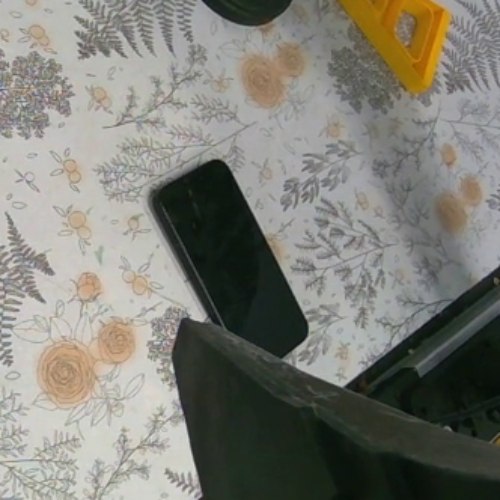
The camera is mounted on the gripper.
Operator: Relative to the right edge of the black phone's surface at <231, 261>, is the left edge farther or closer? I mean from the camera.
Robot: Closer.
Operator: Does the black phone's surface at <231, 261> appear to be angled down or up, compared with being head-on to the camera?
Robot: Up.
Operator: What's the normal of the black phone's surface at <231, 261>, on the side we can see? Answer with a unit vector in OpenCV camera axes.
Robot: (0.66, -0.18, -0.73)
